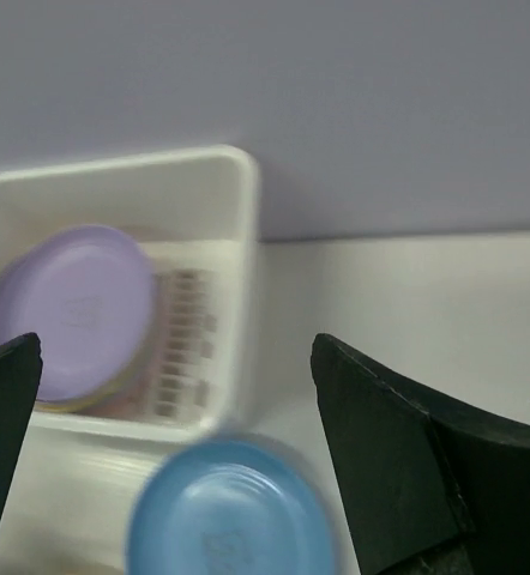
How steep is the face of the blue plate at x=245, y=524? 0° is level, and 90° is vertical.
3 degrees

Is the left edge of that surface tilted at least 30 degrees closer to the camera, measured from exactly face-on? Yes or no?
no

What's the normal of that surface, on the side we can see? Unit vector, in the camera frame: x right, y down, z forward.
x=-0.20, y=-0.39, z=-0.90

